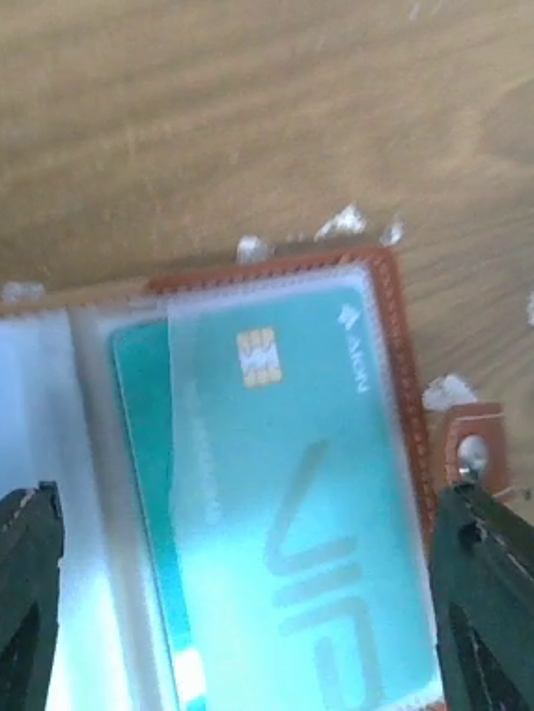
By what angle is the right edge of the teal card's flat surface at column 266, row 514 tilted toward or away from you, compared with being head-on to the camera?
24° away from me.
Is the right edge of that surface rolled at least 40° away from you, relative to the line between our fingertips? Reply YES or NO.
NO
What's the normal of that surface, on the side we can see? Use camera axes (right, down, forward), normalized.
(0.39, 0.00, -0.92)
